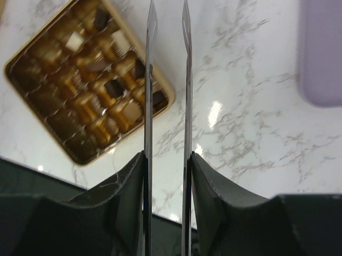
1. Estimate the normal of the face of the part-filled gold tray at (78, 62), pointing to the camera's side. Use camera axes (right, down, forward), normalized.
(0.02, 0.30, -0.95)
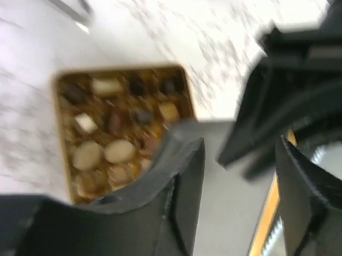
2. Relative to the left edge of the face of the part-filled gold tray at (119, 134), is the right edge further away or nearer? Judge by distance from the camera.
further away
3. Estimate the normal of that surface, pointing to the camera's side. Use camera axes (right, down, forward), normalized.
(0.38, -0.13, -0.92)
